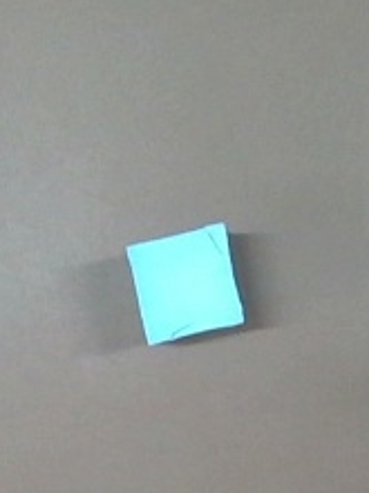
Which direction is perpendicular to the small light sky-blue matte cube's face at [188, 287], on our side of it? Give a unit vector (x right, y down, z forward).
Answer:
[-0.02, -0.04, -1.00]
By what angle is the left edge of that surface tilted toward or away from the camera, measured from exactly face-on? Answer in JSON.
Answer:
{"direction": "away", "degrees": 1}
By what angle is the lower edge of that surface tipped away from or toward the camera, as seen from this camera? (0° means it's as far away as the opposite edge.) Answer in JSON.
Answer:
{"direction": "none", "degrees": 0}
